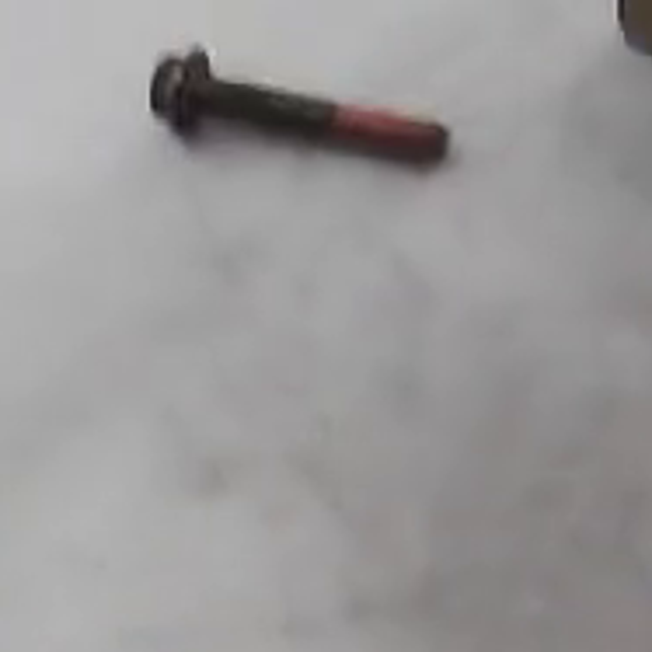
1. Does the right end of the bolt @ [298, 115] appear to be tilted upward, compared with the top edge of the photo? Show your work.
Ends: right [448, 146]; left [151, 84]
Result: no
